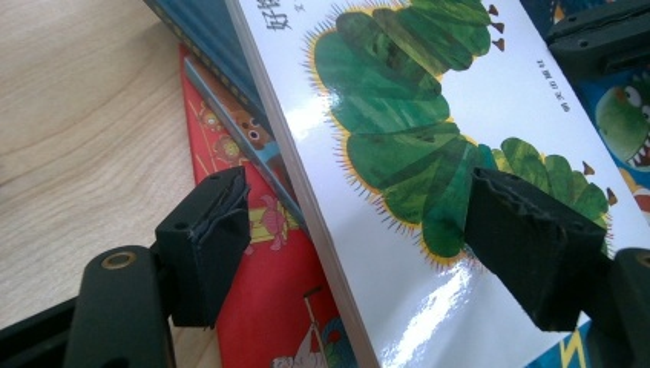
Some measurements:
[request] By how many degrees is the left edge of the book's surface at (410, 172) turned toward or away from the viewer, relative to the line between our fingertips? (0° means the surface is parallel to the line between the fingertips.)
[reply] 17° toward
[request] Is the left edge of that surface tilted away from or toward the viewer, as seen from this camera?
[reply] toward
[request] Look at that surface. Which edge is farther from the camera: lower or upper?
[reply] upper
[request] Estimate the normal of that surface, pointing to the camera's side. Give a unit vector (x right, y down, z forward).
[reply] [0.29, -0.27, -0.92]
